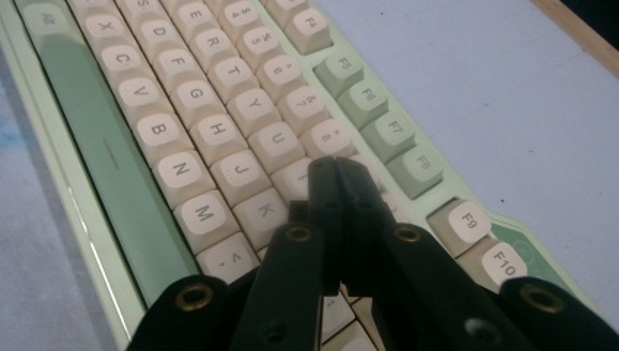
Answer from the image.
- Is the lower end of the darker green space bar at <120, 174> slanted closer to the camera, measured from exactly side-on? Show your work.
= Ends: lower <174, 291>; upper <55, 35>
Axis, upper to lower (right, down, forward): x=0.54, y=0.80, z=-0.27
Result: yes
